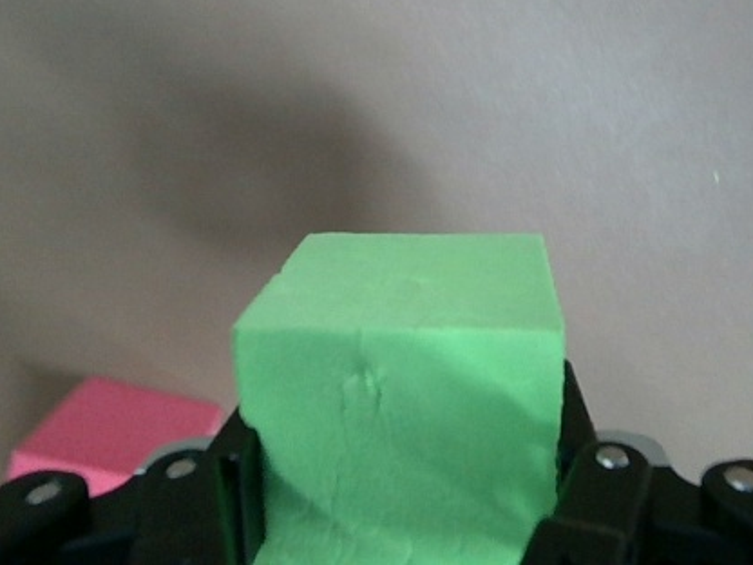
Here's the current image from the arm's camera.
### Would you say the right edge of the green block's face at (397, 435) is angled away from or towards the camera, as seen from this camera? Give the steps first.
Normal (right, down, forward): (-0.17, 0.33, -0.93)
Result: Towards the camera.

